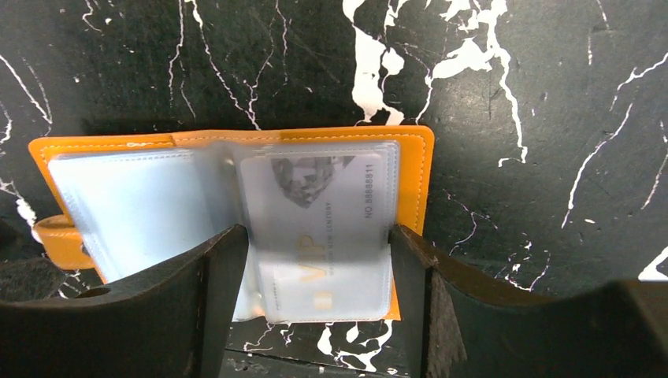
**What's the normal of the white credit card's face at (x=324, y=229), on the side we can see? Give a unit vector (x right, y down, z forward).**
(-0.02, 0.49, -0.87)

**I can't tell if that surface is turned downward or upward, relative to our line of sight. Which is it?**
downward

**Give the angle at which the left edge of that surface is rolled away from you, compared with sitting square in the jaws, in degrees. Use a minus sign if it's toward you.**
2

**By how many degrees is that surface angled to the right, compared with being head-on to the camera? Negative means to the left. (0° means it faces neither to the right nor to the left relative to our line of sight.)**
-3

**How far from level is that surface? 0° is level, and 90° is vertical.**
5 degrees

